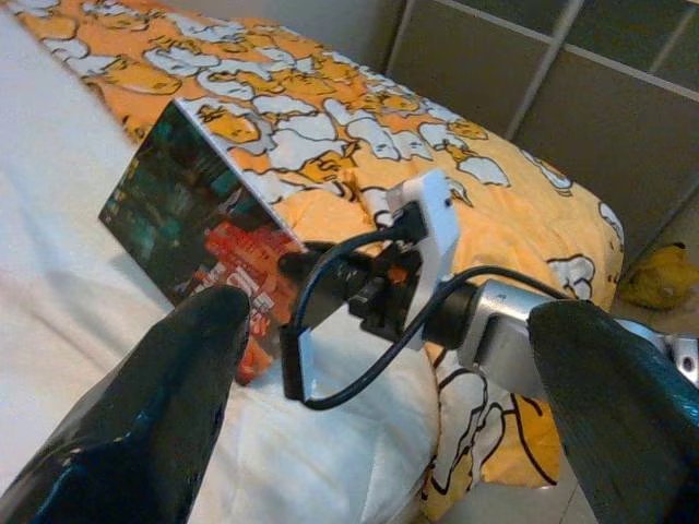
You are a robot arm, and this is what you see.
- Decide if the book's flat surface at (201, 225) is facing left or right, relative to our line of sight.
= left
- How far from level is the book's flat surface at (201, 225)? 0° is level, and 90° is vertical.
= 77 deg
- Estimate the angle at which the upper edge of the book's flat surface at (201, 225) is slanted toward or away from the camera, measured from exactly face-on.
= toward the camera by 15 deg
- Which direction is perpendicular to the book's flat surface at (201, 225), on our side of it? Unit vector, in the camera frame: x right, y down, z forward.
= (-0.42, 0.25, -0.87)
